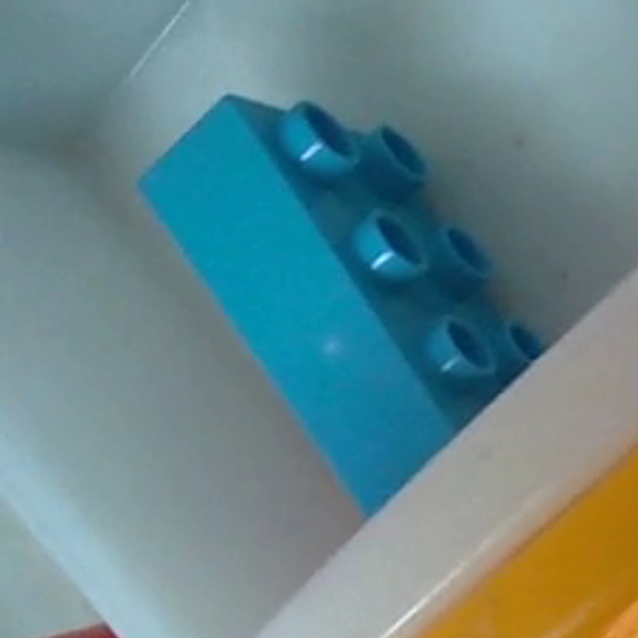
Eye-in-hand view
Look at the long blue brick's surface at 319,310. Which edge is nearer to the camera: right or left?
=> the right edge
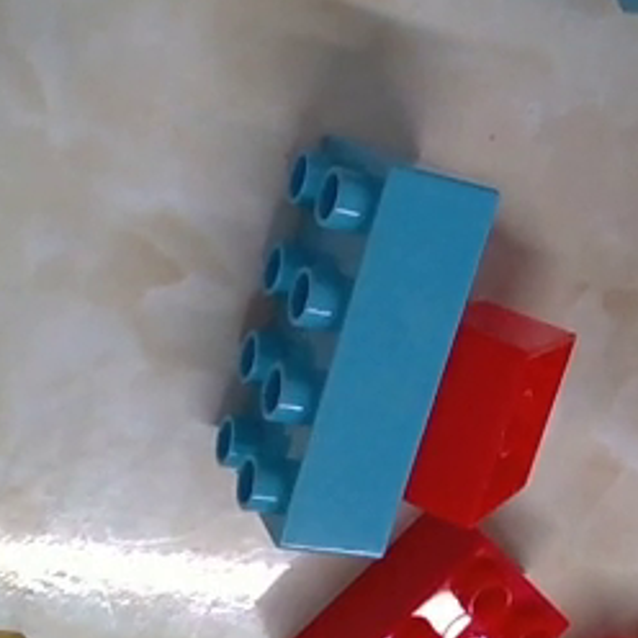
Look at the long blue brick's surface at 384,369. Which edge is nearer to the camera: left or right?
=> the left edge
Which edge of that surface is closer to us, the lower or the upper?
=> the upper edge
